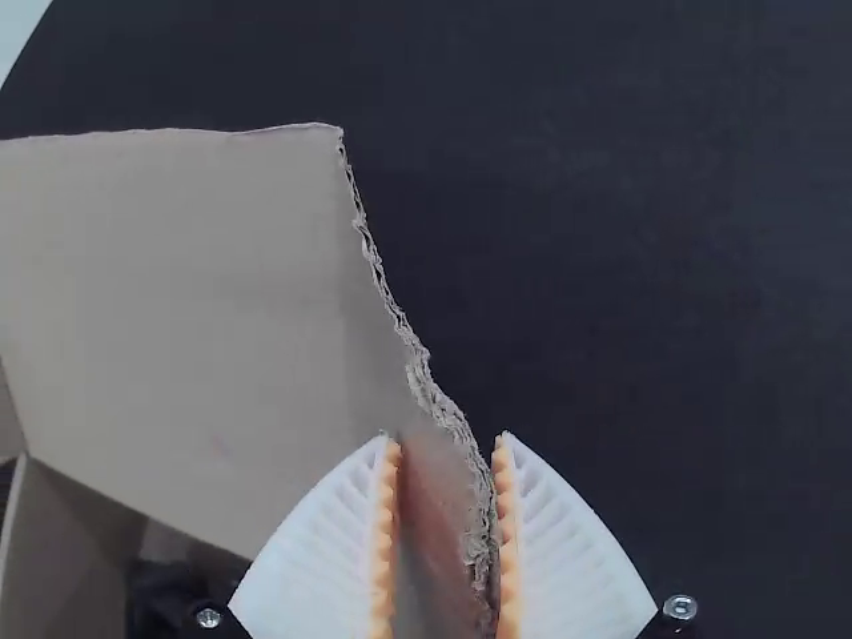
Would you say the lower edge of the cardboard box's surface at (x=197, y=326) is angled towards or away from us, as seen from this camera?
away from us
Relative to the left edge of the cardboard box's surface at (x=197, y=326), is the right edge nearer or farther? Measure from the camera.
nearer
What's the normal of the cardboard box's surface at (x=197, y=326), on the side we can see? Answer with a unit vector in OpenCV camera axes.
[-0.41, 0.37, -0.83]
